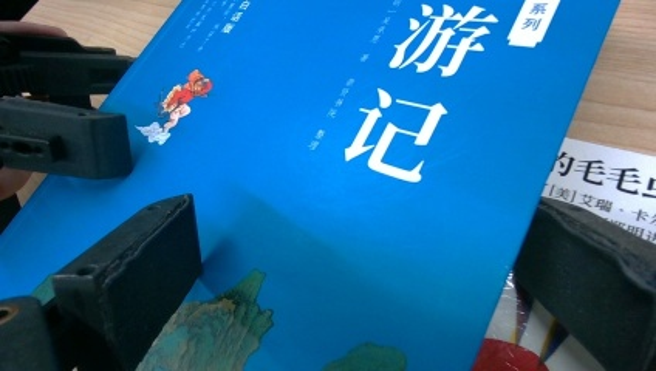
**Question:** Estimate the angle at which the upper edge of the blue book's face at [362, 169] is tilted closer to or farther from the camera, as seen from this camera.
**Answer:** farther by 27 degrees

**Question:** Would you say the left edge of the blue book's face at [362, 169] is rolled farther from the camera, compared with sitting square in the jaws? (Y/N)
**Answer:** Y

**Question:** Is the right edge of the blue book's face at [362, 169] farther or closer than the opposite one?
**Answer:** closer

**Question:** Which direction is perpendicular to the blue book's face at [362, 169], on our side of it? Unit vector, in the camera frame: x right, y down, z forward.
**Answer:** x=-0.35, y=-0.40, z=-0.85

